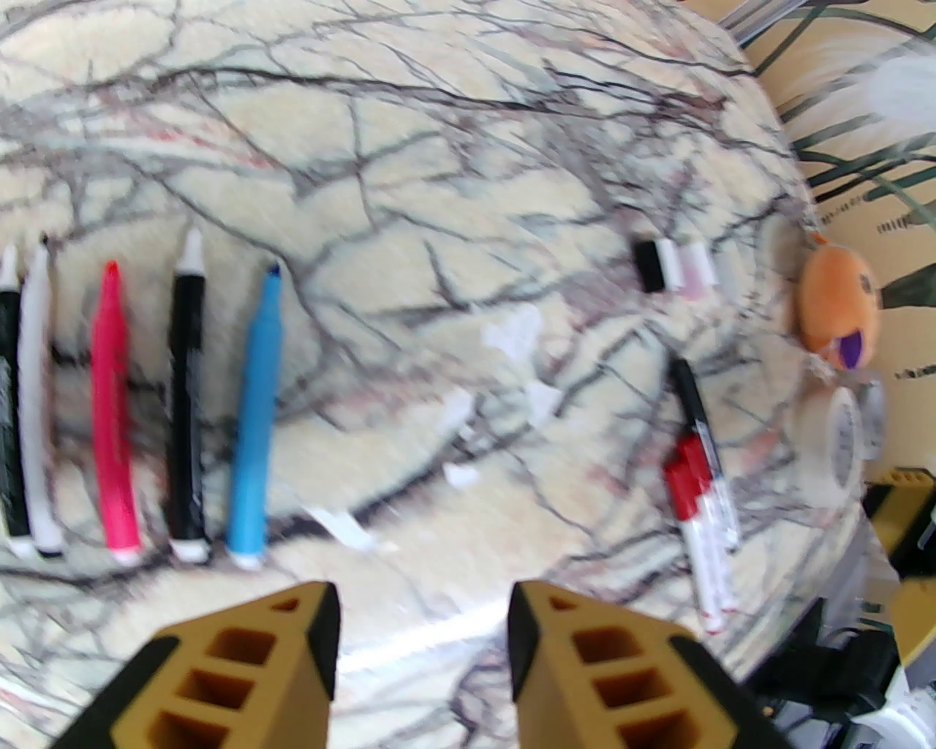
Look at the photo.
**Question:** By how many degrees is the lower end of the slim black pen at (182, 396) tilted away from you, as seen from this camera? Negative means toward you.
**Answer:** -5

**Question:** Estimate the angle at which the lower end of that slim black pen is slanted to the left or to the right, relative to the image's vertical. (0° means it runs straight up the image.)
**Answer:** Left by 1°.

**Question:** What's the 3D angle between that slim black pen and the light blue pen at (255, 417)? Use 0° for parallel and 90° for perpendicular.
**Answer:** 7°.

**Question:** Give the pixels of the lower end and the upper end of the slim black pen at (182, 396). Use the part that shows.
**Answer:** (189, 562) and (197, 228)

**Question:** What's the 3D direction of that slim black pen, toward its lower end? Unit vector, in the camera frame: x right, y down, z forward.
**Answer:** [0.03, 0.99, -0.12]

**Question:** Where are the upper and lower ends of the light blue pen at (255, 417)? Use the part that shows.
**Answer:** (278, 264) and (245, 569)

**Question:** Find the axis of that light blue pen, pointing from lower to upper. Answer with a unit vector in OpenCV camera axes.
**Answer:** [0.05, -0.98, 0.20]

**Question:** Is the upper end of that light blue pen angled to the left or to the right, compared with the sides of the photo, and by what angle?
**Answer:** Right by 6°.

